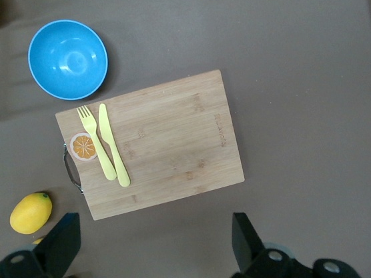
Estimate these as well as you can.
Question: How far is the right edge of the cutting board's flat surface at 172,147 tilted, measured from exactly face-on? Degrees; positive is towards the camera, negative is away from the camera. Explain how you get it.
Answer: Normal (right, down, forward): (0.09, 0.25, -0.96)
Result: -2

